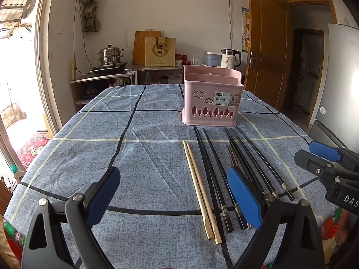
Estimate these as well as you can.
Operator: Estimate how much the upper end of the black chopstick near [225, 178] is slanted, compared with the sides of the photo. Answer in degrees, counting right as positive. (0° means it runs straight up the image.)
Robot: -22
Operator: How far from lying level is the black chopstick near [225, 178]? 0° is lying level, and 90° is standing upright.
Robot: 2 degrees
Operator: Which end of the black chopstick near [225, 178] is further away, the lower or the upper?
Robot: Upper
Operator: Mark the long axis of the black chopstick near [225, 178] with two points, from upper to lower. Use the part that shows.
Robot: [203, 128] and [244, 229]
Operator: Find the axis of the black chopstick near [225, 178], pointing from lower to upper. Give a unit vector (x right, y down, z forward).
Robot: [-0.12, -0.58, 0.81]
